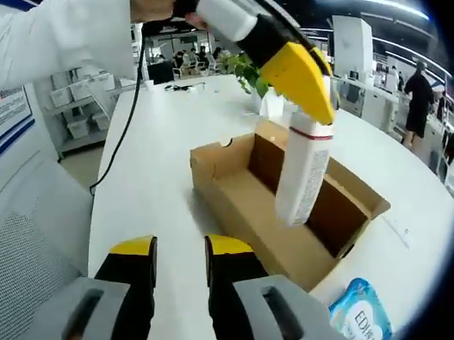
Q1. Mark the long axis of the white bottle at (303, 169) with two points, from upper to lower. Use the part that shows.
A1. (313, 112) and (285, 224)

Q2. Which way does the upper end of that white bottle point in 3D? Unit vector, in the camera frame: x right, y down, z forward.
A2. (0.05, -0.87, -0.49)

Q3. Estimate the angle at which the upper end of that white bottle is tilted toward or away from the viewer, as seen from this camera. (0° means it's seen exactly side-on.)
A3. toward by 28 degrees

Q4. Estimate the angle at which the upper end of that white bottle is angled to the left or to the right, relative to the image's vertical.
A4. right by 14 degrees

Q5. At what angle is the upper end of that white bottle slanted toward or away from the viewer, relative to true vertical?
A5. away by 8 degrees

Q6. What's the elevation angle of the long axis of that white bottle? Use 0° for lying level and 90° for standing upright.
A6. 82 degrees

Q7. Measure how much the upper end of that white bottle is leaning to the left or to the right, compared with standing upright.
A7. left by 2 degrees

